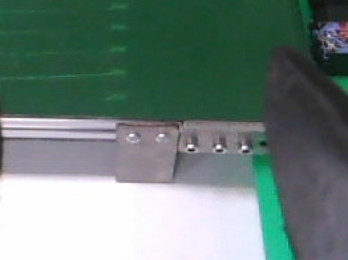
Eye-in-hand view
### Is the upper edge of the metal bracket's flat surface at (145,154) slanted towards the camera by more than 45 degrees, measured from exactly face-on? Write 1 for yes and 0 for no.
1

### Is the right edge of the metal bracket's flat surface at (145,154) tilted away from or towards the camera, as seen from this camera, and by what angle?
away by 2 degrees

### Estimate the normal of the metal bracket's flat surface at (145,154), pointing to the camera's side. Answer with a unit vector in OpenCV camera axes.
(0.04, 0.89, -0.46)

